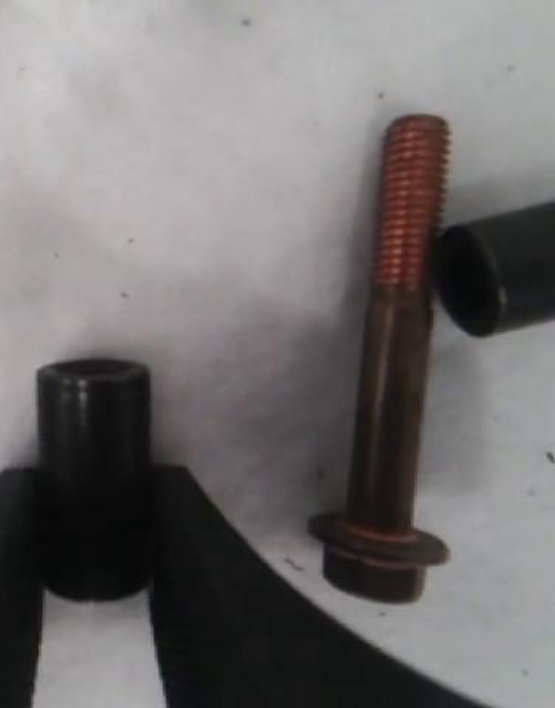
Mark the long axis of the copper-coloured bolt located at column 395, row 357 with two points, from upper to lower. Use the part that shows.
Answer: column 420, row 116 and column 371, row 599
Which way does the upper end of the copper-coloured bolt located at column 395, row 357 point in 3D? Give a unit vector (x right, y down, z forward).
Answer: (0.10, -0.99, -0.06)
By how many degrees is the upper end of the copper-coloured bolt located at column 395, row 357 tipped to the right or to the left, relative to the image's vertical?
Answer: right by 6 degrees
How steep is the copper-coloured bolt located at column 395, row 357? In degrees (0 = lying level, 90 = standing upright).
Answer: 2 degrees
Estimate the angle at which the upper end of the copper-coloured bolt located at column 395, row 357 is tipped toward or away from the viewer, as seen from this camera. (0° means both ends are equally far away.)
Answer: toward by 3 degrees
